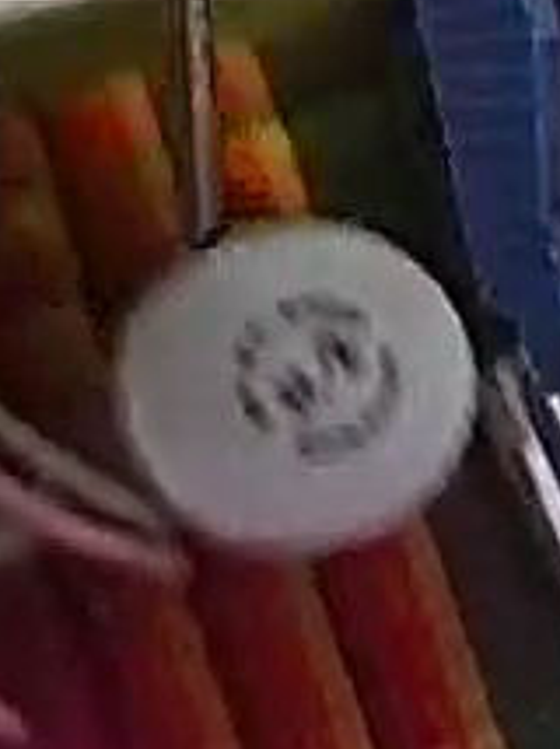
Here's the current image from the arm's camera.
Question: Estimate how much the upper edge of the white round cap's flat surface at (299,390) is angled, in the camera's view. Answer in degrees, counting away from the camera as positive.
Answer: 4

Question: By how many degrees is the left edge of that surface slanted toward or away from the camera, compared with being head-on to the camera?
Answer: Toward by 14 deg

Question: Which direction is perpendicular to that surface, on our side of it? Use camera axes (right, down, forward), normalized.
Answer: [0.23, -0.07, -0.97]

